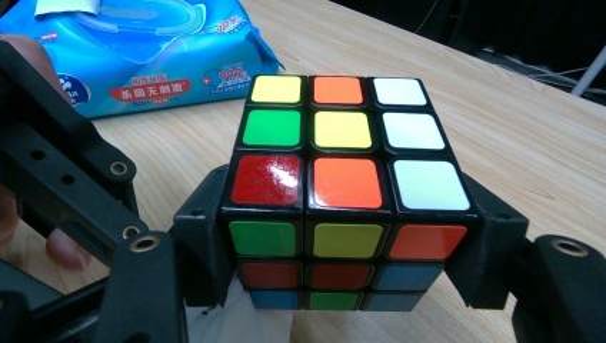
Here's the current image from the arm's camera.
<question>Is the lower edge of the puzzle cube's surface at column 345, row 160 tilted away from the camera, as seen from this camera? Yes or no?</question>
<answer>no</answer>
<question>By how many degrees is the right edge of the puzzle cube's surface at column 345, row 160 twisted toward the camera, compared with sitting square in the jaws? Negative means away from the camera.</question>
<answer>-1</answer>
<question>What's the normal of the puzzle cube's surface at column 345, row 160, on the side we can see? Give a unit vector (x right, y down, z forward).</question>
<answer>(0.02, -0.63, -0.78)</answer>
